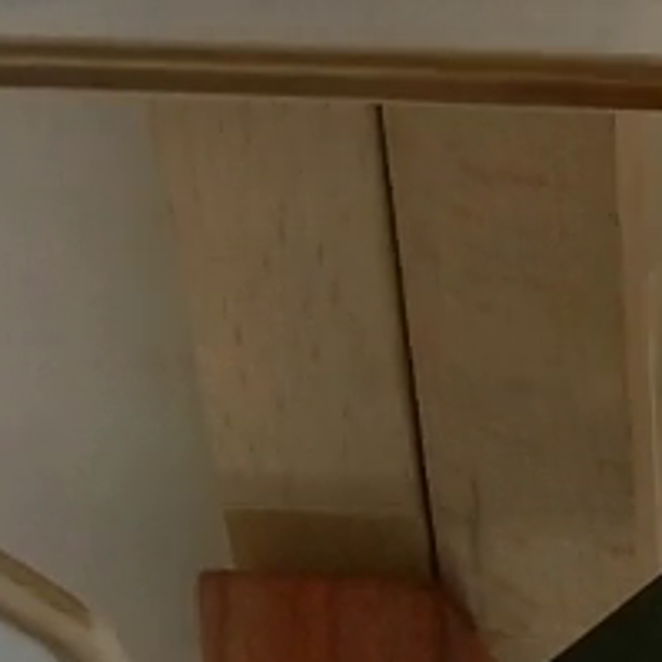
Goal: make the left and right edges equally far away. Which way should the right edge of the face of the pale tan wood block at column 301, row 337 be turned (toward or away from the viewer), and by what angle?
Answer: Turn it 28 deg away from the viewer.
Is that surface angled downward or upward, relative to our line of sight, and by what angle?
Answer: 23 deg downward.
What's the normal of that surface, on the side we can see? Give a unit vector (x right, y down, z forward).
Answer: (-0.42, 0.35, -0.84)
